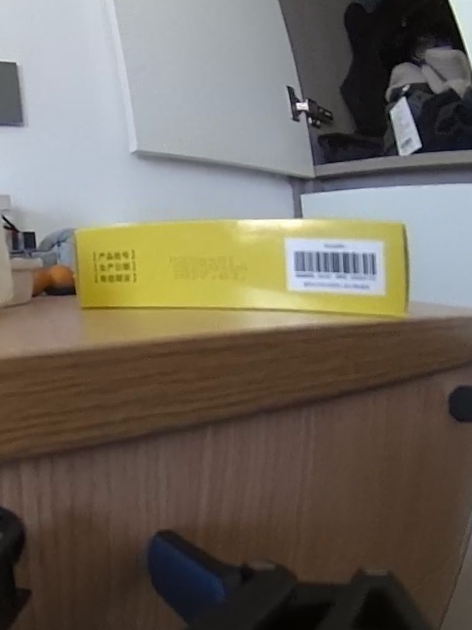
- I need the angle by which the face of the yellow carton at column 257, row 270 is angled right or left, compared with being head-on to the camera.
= left by 9°
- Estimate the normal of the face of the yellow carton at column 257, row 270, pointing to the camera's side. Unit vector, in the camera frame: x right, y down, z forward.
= x=-0.21, y=0.10, z=-0.97
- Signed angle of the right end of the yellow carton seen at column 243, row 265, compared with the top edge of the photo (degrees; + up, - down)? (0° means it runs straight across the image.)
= -1
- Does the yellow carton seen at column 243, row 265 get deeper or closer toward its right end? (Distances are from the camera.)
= closer
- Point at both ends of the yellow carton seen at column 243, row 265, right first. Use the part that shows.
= column 407, row 274 and column 75, row 268
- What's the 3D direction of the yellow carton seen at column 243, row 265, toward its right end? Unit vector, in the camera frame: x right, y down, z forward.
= x=0.98, y=0.03, z=-0.21
